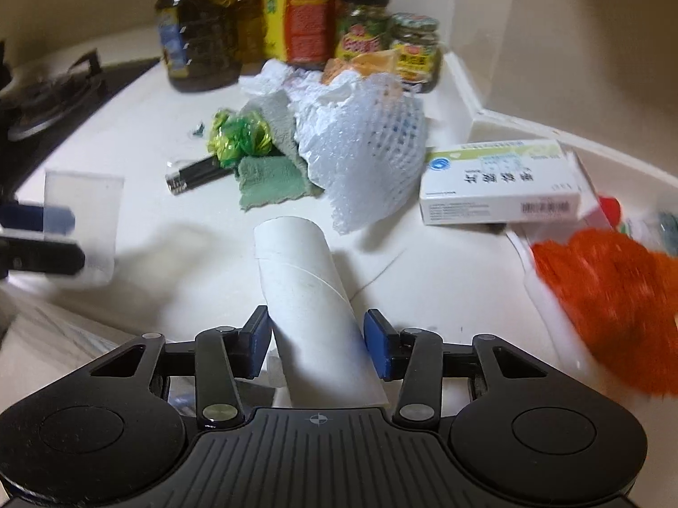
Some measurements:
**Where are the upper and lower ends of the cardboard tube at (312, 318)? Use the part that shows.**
(283, 215) and (342, 420)

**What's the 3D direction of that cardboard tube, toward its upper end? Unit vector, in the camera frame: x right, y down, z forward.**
[-0.29, -0.73, 0.62]

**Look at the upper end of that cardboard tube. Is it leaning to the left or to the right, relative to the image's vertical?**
left

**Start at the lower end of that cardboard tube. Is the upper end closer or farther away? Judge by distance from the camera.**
farther away

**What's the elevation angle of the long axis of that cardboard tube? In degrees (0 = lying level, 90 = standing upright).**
3°

